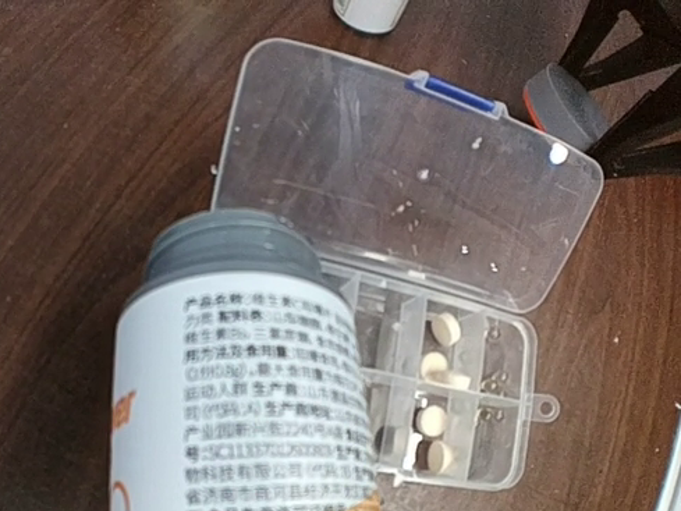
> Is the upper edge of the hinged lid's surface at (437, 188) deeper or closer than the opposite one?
Closer
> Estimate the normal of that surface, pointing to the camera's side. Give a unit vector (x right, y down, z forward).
x=0.07, y=0.53, z=-0.85
